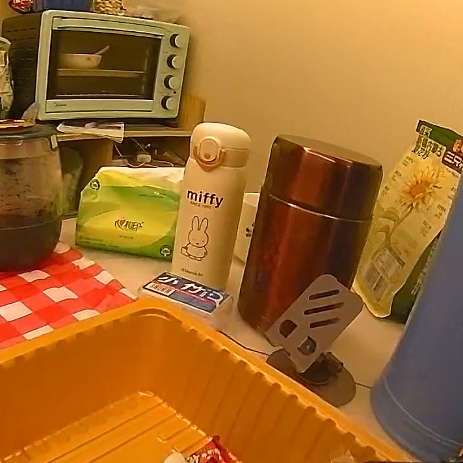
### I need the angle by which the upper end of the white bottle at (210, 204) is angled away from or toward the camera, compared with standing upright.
toward the camera by 1°

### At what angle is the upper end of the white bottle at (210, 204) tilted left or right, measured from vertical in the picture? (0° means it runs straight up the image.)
right by 8°

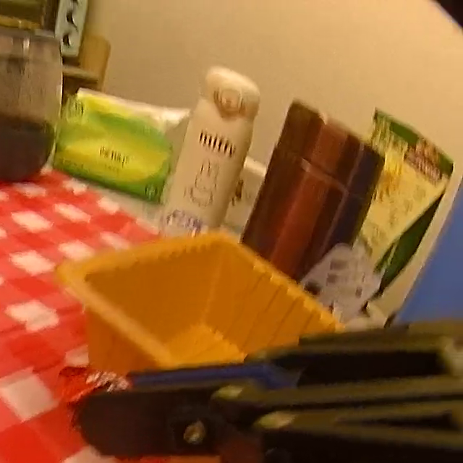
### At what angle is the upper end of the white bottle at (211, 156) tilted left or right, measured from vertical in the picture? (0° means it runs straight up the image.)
right by 19°

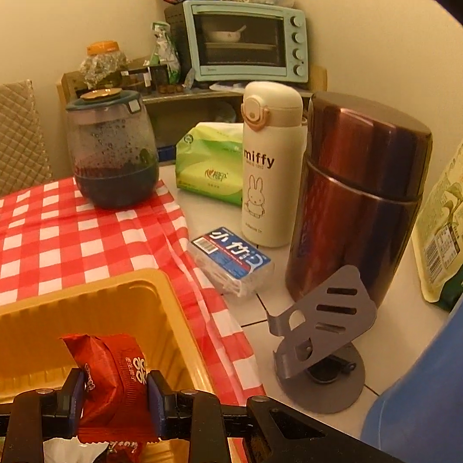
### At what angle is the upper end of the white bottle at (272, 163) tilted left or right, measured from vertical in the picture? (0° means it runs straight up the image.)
right by 1°

